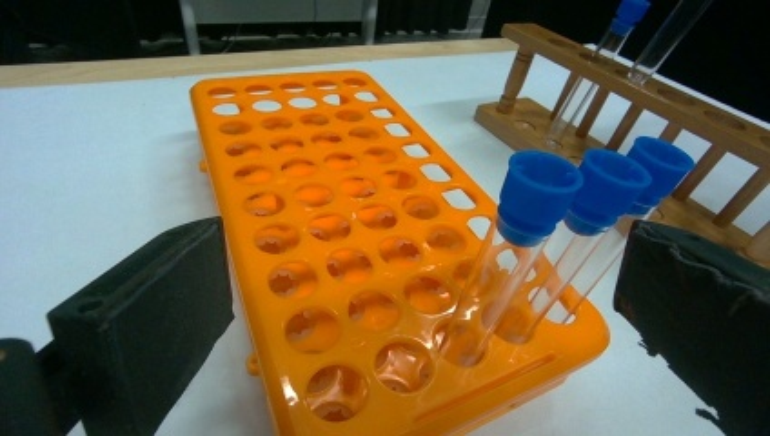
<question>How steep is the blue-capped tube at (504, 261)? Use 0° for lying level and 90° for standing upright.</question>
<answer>88°.</answer>
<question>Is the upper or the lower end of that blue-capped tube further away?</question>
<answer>The lower end.</answer>
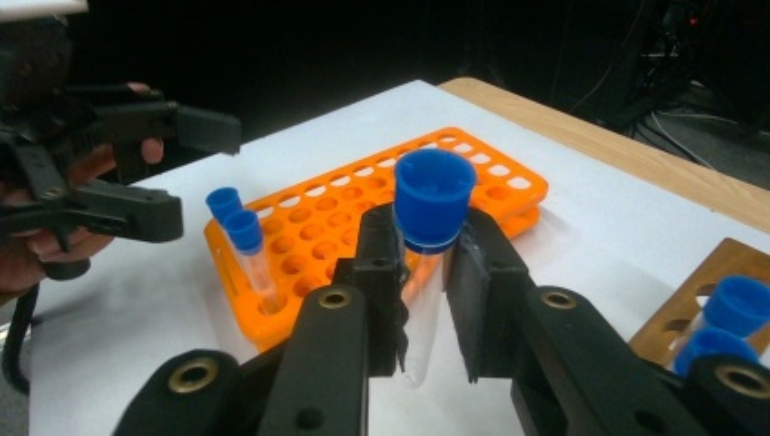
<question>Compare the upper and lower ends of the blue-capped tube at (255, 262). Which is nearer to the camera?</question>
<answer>The upper end.</answer>
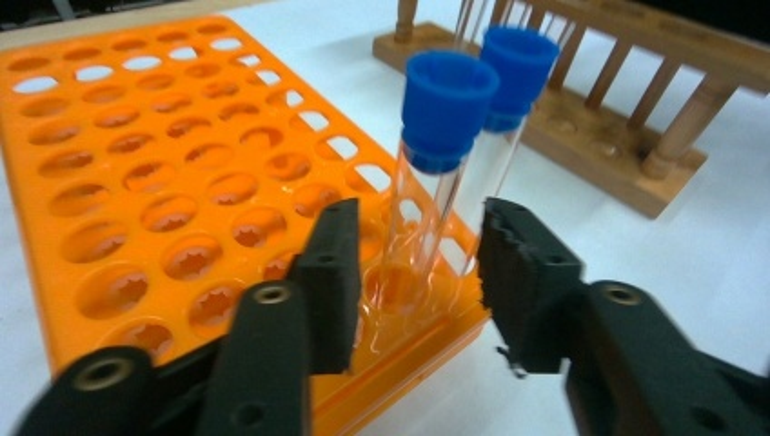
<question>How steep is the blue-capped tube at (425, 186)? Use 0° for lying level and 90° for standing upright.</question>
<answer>85°.</answer>
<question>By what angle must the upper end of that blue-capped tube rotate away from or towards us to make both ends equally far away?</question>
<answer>Turn it away from us by 53°.</answer>
